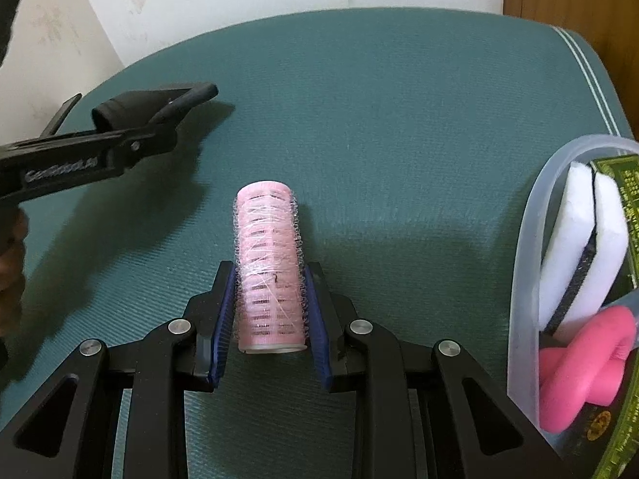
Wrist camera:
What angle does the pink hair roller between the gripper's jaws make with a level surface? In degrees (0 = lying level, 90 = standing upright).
8 degrees

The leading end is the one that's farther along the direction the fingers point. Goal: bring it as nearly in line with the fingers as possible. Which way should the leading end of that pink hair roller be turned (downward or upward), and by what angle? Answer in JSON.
{"turn": "down", "degrees": 44}

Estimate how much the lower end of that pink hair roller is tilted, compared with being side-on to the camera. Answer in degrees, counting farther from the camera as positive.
-18

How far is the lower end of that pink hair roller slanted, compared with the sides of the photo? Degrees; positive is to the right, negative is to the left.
3

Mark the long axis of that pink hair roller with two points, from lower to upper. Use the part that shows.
column 275, row 353 and column 266, row 181

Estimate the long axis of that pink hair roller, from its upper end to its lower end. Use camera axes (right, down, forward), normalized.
x=0.12, y=0.92, z=-0.37

